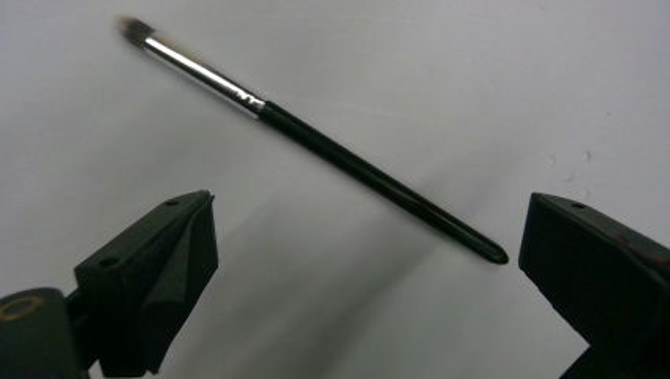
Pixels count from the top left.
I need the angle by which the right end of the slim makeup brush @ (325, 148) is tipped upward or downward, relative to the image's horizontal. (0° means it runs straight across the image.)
downward by 32 degrees
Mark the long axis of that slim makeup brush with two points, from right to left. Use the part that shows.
(508, 261) and (121, 23)
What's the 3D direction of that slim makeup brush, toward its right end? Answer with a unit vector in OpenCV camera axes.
(0.85, 0.51, 0.11)
